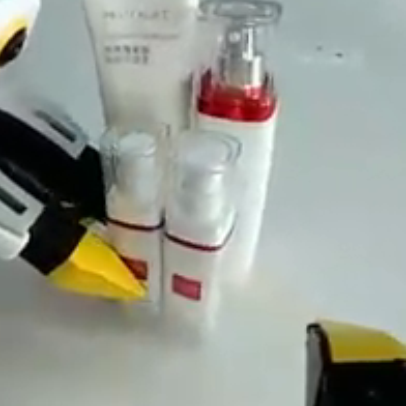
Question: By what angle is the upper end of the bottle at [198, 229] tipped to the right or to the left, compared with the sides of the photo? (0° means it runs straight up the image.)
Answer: To the right by 4°

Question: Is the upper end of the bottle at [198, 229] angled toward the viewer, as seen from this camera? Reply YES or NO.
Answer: YES

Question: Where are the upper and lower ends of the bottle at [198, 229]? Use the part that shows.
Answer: [203, 132] and [189, 325]

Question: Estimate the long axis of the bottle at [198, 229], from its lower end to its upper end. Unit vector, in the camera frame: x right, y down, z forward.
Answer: [0.05, -0.84, -0.53]

